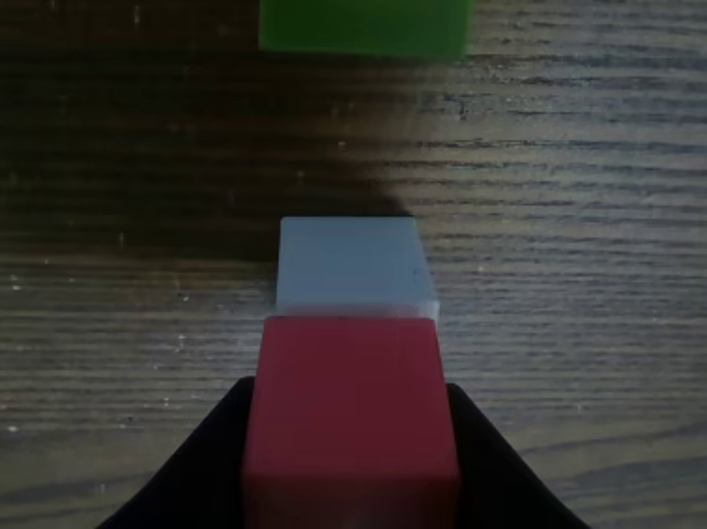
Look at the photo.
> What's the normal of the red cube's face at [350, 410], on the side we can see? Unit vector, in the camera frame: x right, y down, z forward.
[0.03, -0.78, -0.63]
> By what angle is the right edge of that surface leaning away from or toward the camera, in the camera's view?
2° away
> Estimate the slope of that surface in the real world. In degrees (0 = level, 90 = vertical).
86°
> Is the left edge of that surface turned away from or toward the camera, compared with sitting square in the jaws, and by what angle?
2° toward
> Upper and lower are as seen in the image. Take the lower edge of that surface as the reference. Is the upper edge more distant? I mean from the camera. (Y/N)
Y
